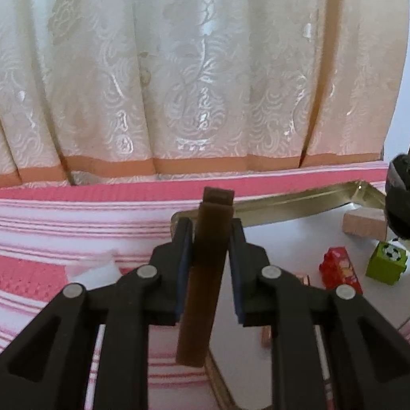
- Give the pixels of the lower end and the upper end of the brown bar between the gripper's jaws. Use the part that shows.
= 188,366 and 223,189
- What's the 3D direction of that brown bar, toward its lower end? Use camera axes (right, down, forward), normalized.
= (-0.17, 0.98, 0.09)
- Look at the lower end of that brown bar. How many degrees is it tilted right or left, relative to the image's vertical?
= 11° left
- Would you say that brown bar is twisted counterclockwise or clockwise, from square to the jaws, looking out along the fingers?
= clockwise
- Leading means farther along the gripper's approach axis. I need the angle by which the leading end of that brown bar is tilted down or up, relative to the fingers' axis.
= 70° up
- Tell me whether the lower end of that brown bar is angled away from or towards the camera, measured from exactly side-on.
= away
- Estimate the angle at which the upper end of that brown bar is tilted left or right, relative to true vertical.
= 10° right
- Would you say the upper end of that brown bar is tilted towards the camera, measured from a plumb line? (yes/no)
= no
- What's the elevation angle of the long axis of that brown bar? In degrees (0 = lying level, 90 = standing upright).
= 58°
